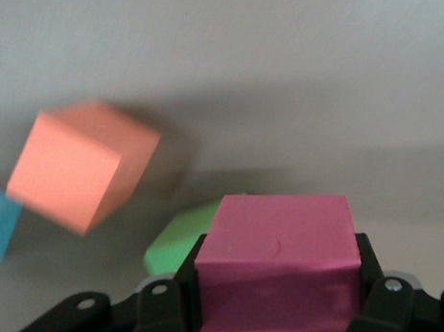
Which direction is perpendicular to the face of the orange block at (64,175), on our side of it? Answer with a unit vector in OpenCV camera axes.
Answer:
[-0.24, 0.29, -0.93]
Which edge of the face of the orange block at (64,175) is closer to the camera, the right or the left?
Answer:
the right edge
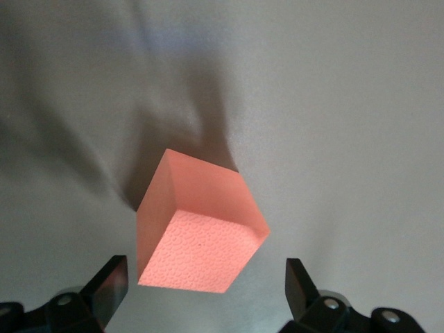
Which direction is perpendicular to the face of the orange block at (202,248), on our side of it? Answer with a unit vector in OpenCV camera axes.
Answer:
[0.25, 0.51, -0.83]
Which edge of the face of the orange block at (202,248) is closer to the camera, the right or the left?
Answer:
the left edge
